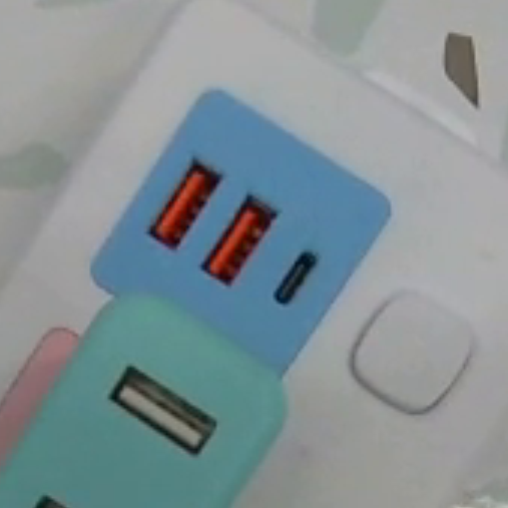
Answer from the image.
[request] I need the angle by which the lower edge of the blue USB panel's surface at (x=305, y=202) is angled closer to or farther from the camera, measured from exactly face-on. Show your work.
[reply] Normal (right, down, forward): (0.03, -0.25, -0.97)
Result: 17° closer to the camera
